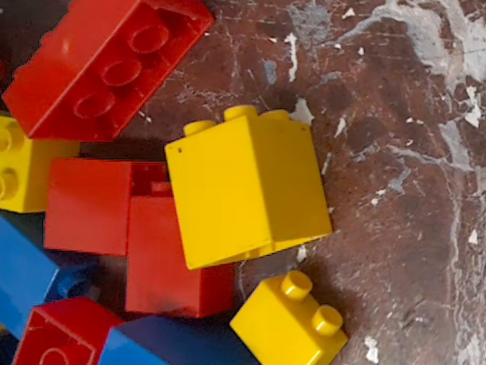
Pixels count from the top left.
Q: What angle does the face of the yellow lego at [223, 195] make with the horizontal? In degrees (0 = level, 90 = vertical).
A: 1°
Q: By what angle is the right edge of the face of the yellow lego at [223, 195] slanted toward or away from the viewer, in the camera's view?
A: Toward by 43°
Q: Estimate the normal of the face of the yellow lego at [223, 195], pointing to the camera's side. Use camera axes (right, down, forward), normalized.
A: [-0.66, 0.02, -0.75]
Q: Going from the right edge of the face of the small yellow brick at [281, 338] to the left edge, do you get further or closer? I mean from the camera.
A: Further
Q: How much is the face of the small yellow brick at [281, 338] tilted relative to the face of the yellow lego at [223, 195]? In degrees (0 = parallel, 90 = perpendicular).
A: 1°
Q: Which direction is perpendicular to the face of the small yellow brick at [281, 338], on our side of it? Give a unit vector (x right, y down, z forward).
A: [-0.65, 0.01, -0.76]
